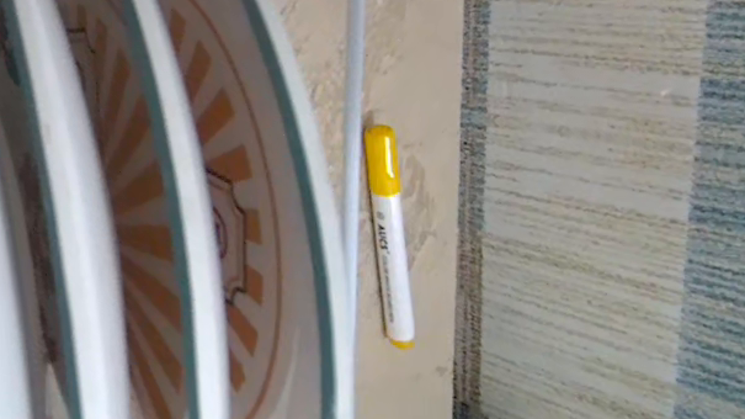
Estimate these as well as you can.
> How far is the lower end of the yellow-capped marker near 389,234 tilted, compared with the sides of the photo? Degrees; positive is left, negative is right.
-6
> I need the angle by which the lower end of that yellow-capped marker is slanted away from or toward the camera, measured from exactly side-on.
Away from the camera by 33°
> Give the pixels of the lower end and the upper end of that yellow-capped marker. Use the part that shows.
402,348 and 377,124
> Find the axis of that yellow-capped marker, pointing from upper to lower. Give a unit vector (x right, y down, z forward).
x=0.07, y=0.86, z=0.51
